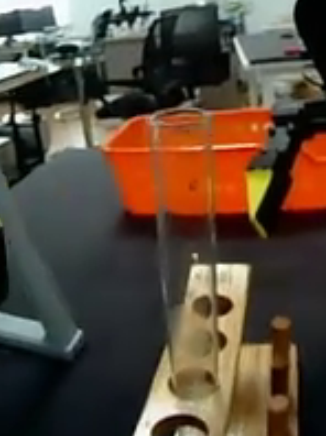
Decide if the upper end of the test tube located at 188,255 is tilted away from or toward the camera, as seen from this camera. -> Toward
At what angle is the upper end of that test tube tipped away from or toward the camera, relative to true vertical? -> Toward by 1 deg
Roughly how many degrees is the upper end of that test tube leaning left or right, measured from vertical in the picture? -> Left by 5 deg
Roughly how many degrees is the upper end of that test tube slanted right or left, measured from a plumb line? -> Right by 1 deg
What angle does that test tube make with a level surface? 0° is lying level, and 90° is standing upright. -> 89 deg
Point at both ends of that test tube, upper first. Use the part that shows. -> 176,108 and 200,399
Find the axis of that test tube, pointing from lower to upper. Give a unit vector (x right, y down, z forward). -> [-0.09, -0.89, -0.45]
